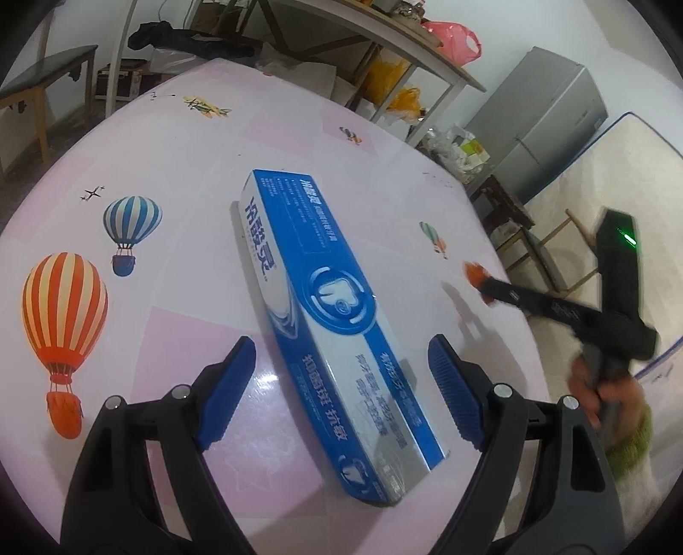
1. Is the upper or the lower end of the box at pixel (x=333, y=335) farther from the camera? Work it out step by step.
Ends: upper (x=269, y=164); lower (x=406, y=498)
Axis, lower to upper (right, down, forward): (-0.37, -0.83, 0.41)
Result: The upper end.
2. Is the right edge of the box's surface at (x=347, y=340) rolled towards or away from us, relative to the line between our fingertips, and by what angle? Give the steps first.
Normal (right, down, forward): (0.42, -0.55, -0.72)
Line between the fingertips: (1.00, 0.01, 0.01)
Result: 24° away from us.
